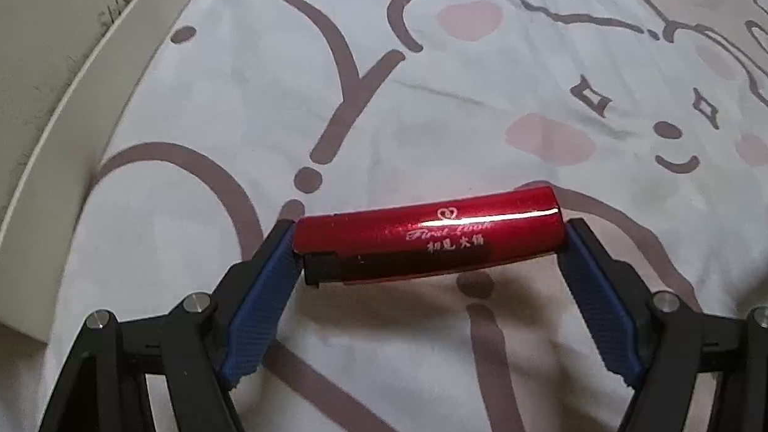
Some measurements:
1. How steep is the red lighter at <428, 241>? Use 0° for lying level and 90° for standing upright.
8°
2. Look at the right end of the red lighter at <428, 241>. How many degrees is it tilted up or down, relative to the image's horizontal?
8° up
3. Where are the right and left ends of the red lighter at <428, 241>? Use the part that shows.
<562, 217> and <294, 255>
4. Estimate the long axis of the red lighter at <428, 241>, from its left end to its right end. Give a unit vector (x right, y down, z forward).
x=0.99, y=-0.13, z=-0.10
